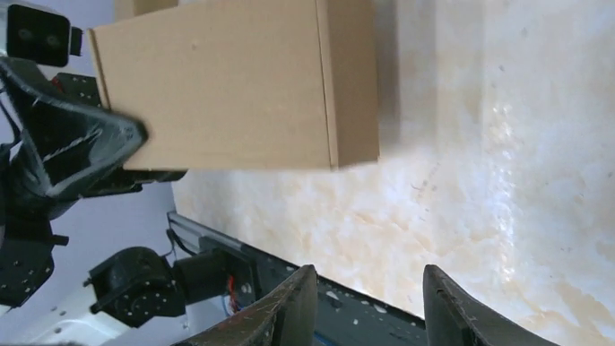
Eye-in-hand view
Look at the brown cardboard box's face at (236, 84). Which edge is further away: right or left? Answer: The left edge
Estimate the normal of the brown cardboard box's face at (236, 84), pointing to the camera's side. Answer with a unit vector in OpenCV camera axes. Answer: [-0.58, 0.13, -0.81]
